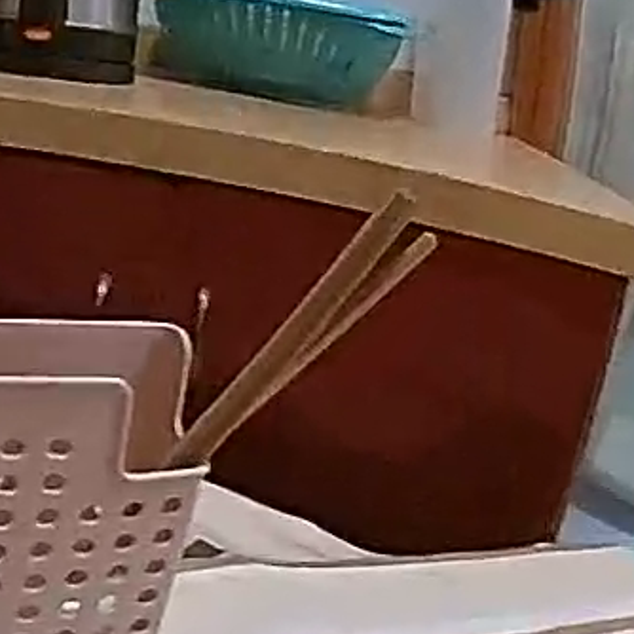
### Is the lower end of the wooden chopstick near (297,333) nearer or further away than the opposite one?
Further away.

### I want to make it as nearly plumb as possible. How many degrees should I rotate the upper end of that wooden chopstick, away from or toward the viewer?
Turn it toward the viewer by 1 deg.

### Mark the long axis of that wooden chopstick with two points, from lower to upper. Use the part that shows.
(176,468) and (411,194)

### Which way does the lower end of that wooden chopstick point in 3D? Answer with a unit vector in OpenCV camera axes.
(-0.66, 0.73, 0.19)

